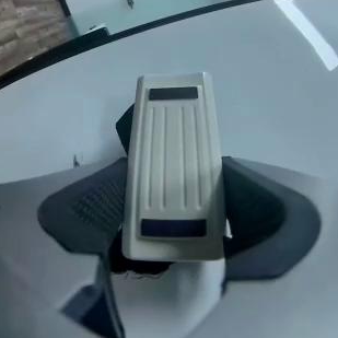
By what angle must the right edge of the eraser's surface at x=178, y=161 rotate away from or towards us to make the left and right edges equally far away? Turn it 2 deg away from us.
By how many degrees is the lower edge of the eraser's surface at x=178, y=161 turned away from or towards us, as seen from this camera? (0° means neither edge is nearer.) 4 deg towards us.
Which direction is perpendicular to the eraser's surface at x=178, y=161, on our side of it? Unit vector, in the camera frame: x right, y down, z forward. [-0.09, -0.03, -0.99]
